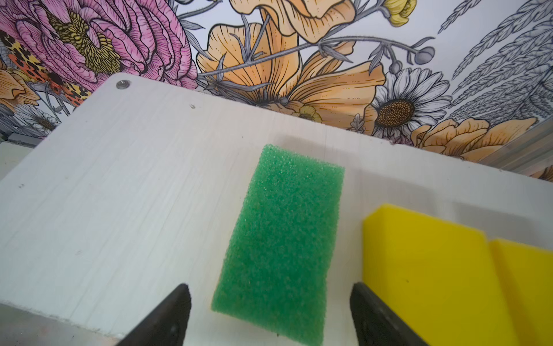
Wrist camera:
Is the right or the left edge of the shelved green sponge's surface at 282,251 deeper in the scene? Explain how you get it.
Normal (right, down, forward): x=0.13, y=-0.52, z=-0.84
Result: Right.
